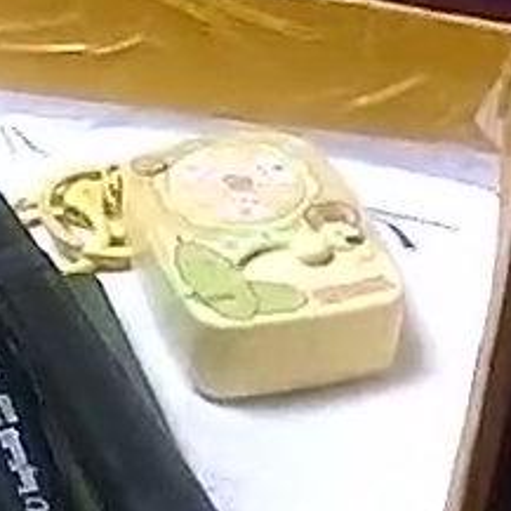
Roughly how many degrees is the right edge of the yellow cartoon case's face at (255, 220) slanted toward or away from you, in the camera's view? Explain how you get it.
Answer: Normal (right, down, forward): x=0.05, y=-0.78, z=-0.62
Result: 5 degrees away
